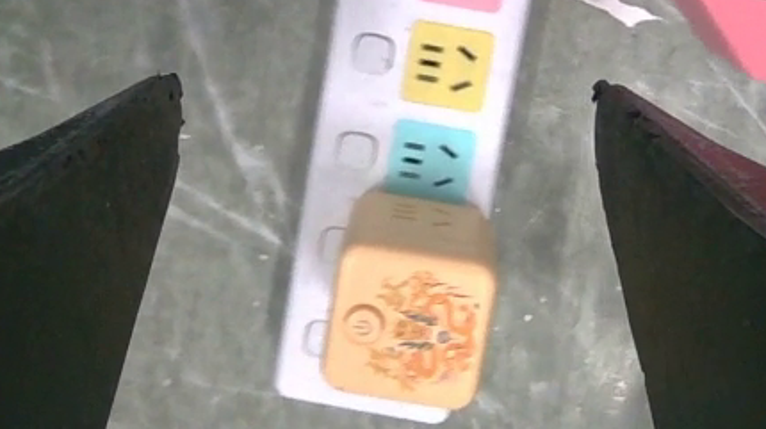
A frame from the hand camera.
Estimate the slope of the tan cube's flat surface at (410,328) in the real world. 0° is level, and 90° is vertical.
2°
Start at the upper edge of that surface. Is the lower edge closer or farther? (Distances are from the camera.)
Farther
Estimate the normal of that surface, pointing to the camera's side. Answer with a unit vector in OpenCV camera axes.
(-0.05, 0.34, -0.94)
